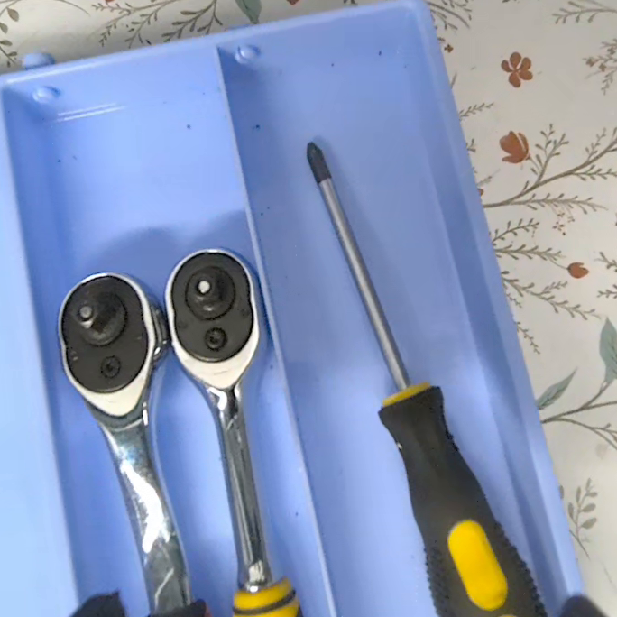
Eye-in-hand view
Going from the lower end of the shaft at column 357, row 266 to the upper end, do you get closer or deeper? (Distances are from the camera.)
Deeper
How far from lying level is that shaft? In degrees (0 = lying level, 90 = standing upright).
3 deg
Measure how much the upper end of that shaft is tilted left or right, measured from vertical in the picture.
21 deg left
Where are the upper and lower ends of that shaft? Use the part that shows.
column 309, row 142 and column 404, row 388
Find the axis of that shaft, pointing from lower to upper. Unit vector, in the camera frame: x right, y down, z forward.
(-0.36, -0.92, 0.18)
